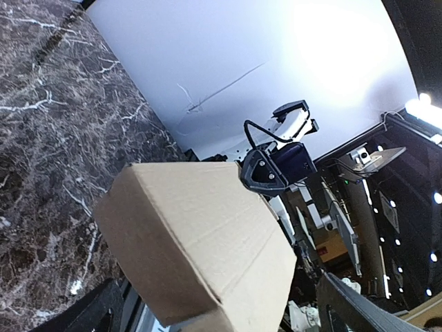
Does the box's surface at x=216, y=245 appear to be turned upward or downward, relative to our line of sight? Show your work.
Normal (right, down, forward): [0.73, -0.61, -0.31]
Result: Up.
